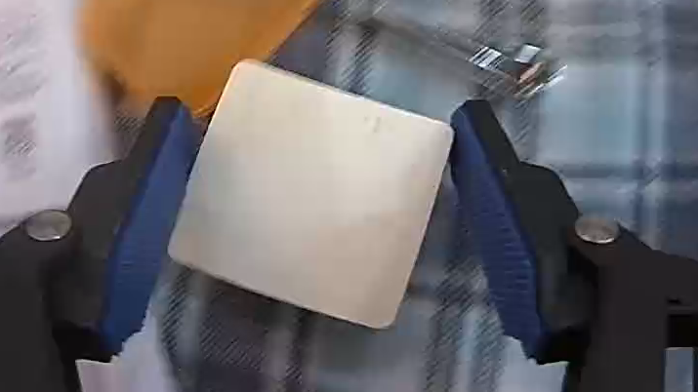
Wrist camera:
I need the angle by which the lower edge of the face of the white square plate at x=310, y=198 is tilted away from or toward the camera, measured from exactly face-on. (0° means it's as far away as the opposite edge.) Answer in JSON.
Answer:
{"direction": "toward", "degrees": 3}
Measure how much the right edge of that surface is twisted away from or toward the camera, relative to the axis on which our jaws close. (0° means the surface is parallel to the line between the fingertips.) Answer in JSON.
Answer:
{"direction": "toward", "degrees": 5}
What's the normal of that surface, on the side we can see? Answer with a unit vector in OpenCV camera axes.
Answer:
x=-0.02, y=-0.05, z=-1.00
